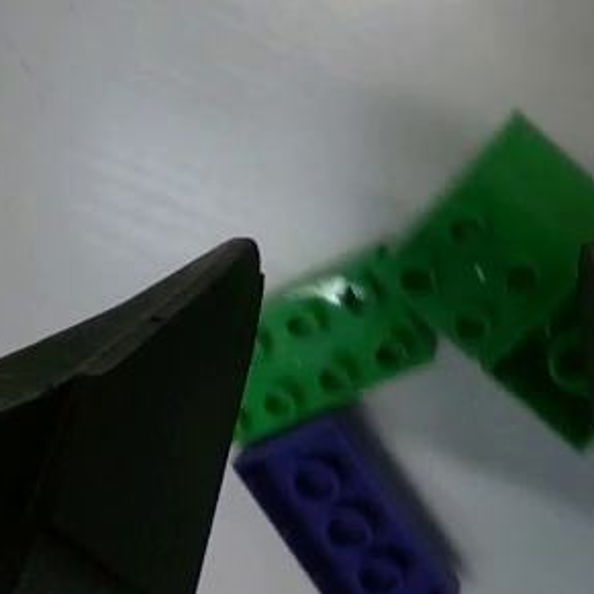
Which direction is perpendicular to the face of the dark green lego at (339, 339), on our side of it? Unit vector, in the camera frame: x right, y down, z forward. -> (-0.27, 0.33, -0.90)
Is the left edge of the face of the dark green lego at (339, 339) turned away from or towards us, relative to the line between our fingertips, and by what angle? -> 5° away from us
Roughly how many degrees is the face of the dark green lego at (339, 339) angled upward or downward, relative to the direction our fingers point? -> 40° upward
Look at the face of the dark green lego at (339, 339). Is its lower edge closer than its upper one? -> no
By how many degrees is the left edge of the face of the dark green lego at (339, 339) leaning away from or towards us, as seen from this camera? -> 14° away from us
